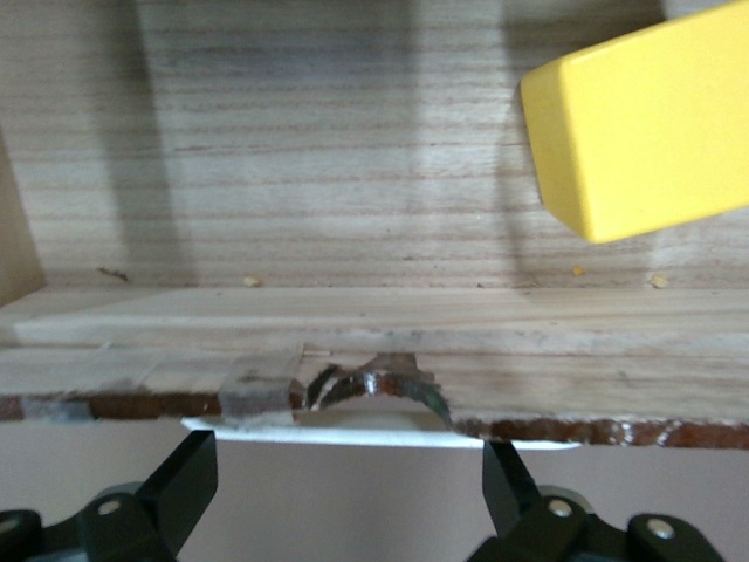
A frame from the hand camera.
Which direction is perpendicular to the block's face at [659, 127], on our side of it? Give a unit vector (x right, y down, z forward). x=-0.11, y=0.30, z=-0.95
